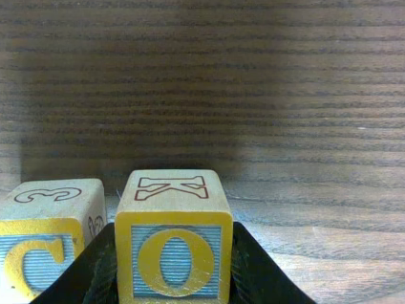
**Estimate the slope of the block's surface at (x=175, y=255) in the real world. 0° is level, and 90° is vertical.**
3 degrees

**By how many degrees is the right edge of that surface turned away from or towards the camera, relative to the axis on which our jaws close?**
Away by 1 degree

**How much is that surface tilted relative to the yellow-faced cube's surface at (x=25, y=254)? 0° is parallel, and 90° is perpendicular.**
2 degrees

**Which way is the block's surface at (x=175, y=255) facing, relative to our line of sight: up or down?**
Down

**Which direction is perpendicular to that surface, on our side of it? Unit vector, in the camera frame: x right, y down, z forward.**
(0.12, 0.22, -0.97)

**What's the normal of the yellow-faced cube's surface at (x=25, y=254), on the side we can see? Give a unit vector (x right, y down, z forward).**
(0.15, 0.19, -0.97)

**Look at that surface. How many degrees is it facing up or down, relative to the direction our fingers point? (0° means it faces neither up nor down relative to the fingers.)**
Up by 18 degrees

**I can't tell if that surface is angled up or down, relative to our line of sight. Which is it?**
Down

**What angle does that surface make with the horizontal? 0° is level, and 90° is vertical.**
4 degrees

